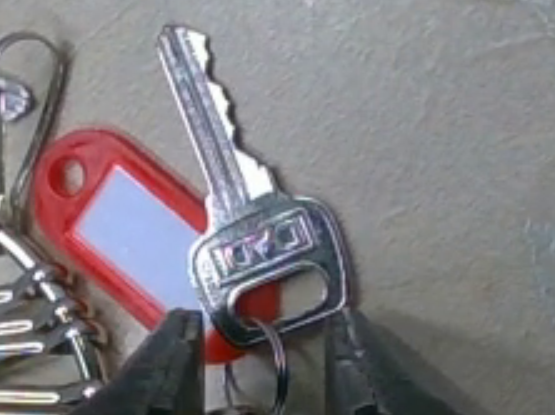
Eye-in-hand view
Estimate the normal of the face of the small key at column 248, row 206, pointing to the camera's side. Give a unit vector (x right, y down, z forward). x=-0.36, y=0.04, z=-0.93
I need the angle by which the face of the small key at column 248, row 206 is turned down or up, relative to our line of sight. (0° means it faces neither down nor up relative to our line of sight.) 2 deg down.
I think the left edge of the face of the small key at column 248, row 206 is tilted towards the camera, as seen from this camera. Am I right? No.
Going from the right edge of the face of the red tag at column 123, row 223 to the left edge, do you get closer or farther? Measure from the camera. Farther.
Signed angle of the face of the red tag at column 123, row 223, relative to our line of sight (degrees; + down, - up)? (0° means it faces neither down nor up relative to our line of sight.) 5
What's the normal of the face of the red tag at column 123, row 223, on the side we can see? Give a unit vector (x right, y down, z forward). x=-0.35, y=0.07, z=-0.94
